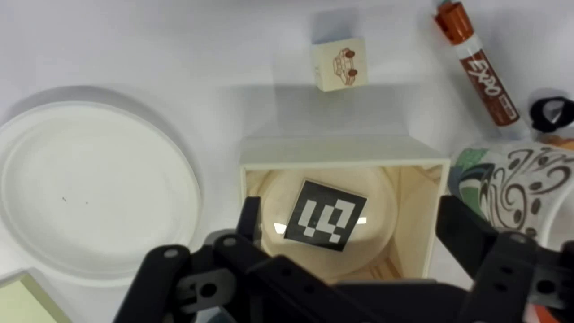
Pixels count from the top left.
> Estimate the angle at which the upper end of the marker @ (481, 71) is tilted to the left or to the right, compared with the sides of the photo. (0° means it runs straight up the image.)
to the left by 28°
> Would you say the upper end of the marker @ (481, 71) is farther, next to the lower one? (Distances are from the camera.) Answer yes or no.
no
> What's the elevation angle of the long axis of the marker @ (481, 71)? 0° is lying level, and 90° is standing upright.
1°
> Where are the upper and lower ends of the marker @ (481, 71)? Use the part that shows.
(443, 0) and (519, 143)
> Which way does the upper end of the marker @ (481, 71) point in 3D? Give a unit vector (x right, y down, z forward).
[-0.61, -0.74, -0.29]
